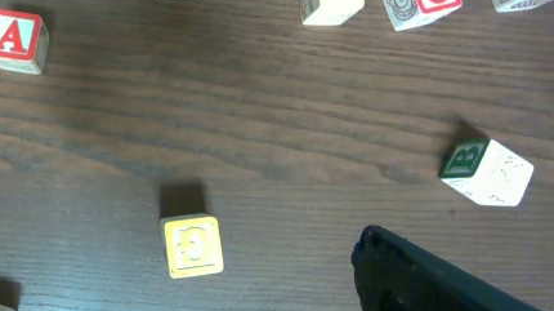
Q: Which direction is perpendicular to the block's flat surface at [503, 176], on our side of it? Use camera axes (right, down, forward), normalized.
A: [0.34, -0.03, -0.94]
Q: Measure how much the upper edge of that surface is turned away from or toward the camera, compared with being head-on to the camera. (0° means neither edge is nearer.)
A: Away by 2 degrees
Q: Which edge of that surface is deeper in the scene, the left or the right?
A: Right
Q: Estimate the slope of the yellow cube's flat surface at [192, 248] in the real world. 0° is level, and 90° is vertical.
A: 1 degree
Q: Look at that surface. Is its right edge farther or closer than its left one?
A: Farther
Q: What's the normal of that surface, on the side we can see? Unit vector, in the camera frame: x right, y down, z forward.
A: [0.35, -0.07, -0.94]
